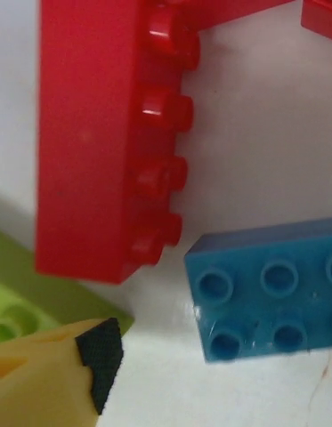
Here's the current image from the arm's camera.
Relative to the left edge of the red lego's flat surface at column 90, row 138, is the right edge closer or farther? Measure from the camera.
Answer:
Closer
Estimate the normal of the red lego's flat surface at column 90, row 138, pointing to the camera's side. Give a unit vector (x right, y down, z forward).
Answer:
x=-0.32, y=0.19, z=-0.93
